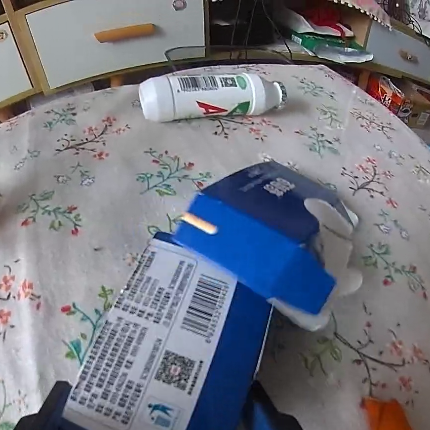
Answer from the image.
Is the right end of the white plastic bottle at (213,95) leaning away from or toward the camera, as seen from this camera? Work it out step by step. Ends: right (286,94); left (140,104)
Axis, left to right (right, down, forward): [0.96, -0.17, 0.24]
Result: away
